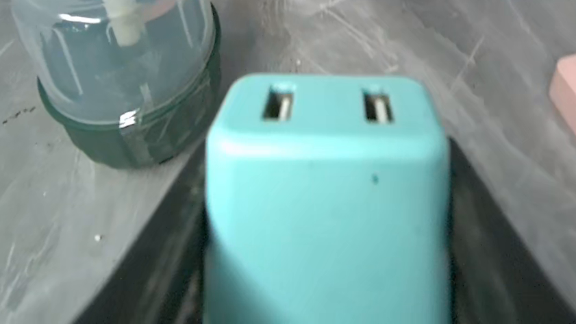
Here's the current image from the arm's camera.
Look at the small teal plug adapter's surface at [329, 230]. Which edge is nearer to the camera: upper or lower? the upper edge
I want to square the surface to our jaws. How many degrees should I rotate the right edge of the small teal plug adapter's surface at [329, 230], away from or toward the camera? 0°
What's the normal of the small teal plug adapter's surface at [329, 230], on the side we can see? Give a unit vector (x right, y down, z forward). (-0.06, 0.44, -0.90)
